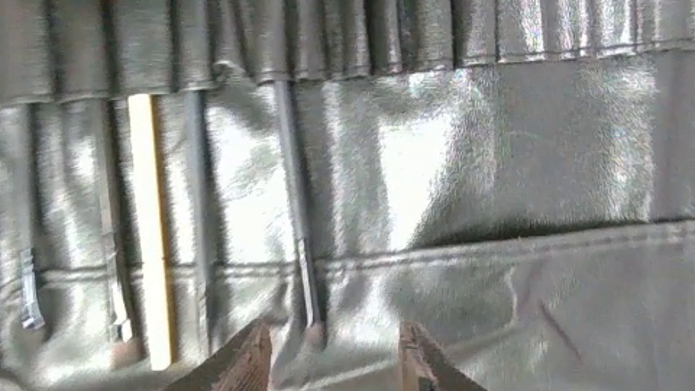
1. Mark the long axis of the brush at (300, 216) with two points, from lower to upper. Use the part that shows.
(317, 348) and (282, 79)
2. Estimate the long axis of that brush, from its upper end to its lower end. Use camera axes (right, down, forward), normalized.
[0.12, 0.99, -0.02]
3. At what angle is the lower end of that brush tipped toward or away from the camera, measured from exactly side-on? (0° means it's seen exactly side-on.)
0 degrees
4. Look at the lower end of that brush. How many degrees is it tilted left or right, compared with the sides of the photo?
right by 7 degrees
